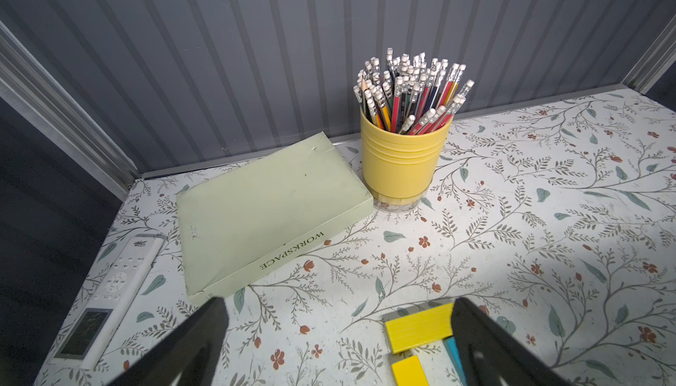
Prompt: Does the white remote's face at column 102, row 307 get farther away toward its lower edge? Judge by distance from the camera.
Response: Nope.

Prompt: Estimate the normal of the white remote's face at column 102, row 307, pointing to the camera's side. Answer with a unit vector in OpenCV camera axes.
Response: [-0.06, -0.61, -0.79]

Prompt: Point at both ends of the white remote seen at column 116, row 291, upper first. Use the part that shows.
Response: column 151, row 233 and column 69, row 367

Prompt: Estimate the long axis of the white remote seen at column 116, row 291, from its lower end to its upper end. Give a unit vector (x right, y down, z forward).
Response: [0.07, -0.79, 0.61]

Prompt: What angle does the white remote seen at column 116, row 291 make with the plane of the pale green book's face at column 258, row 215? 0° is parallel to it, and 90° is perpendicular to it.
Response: 1°.

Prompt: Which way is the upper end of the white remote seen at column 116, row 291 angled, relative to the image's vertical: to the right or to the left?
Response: Right.

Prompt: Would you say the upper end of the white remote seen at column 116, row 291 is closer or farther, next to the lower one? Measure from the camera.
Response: Farther.

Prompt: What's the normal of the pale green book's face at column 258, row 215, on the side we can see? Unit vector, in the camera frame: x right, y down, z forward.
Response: [-0.06, -0.59, -0.80]

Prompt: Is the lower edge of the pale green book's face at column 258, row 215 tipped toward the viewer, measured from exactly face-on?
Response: Yep.

